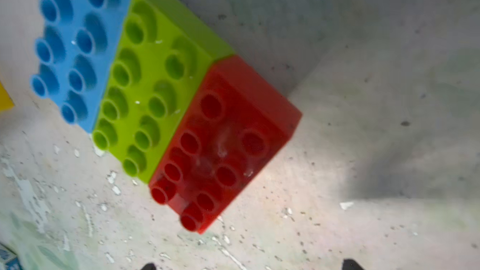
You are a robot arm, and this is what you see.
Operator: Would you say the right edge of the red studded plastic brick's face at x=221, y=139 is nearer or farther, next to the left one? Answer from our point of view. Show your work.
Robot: Normal (right, down, forward): (-0.38, 0.39, -0.84)
Result: Nearer.
